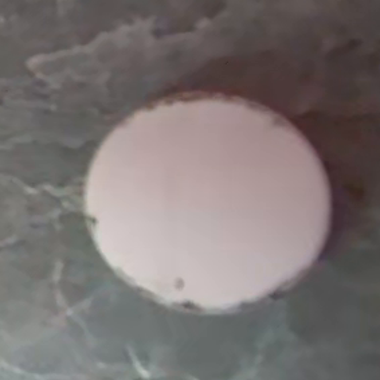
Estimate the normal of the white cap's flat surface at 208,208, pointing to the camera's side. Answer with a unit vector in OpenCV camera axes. (-0.06, 0.00, -1.00)
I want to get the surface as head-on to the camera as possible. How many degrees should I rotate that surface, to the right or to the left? turn it right by 3 deg
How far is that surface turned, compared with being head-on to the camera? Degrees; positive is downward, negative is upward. 1
